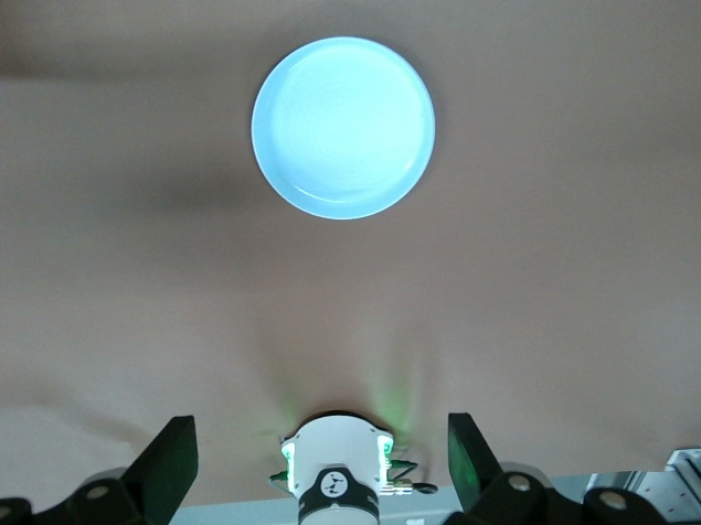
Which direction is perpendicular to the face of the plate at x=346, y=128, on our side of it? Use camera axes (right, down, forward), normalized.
x=0.03, y=0.54, z=-0.84
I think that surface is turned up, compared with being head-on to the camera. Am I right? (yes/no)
no
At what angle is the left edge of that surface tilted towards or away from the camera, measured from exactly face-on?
towards by 1 degree
